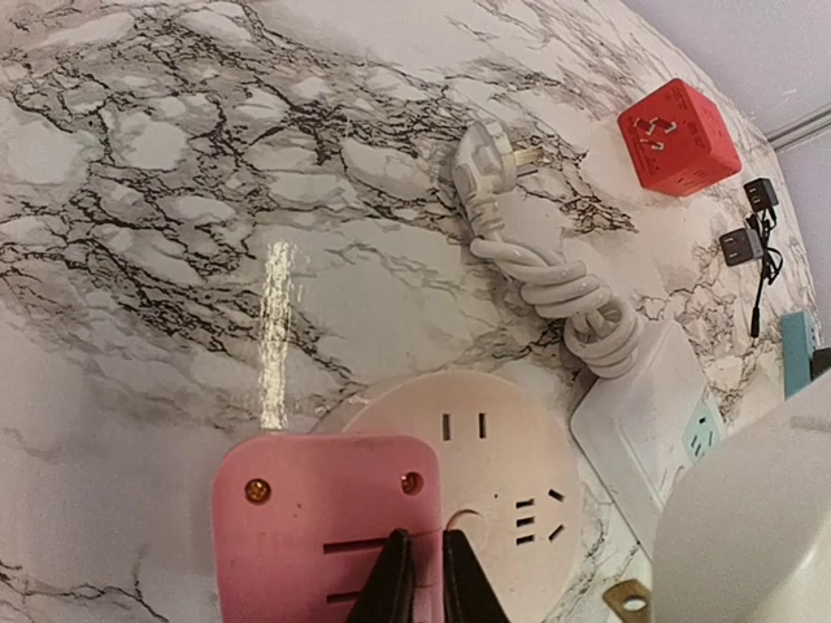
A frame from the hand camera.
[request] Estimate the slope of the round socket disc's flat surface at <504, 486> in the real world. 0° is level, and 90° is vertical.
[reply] 1°
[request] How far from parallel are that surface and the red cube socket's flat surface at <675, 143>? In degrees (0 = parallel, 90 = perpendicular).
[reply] 89°
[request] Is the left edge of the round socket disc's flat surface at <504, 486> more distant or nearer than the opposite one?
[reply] Nearer
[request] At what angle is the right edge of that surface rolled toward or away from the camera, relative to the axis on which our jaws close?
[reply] 29° away from the camera
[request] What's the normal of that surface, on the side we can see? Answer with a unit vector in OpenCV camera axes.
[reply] x=0.45, y=-0.22, z=-0.87
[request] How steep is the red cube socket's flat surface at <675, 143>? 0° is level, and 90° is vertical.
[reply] 90°
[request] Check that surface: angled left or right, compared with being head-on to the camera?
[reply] Left
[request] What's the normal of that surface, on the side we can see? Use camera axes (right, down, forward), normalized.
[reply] x=-0.87, y=0.13, z=-0.47
